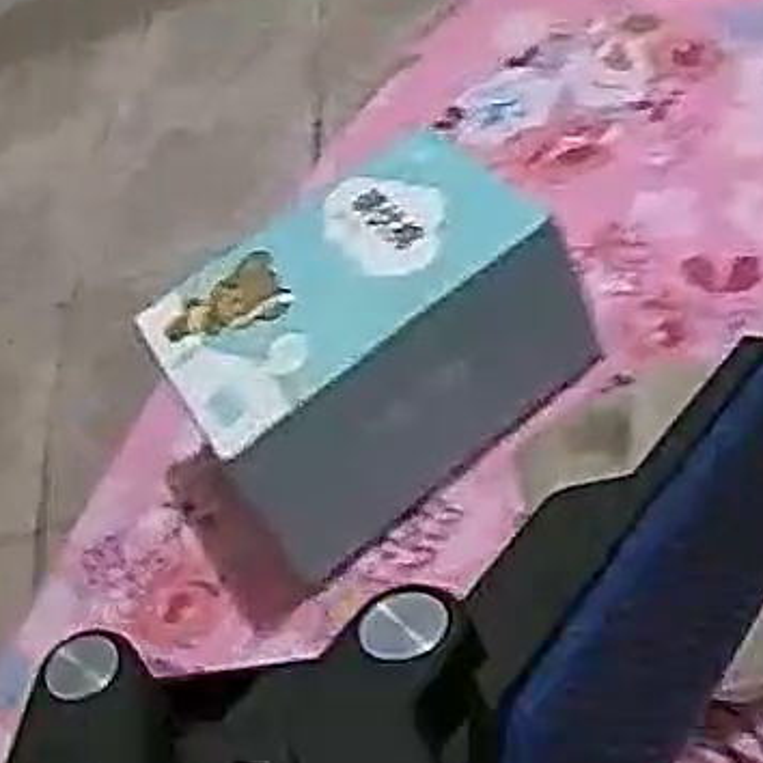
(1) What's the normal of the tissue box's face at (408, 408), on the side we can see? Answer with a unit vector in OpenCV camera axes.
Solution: (0.44, 0.42, -0.80)
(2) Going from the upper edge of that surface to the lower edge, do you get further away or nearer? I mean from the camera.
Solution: further away
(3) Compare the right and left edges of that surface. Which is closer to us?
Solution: left
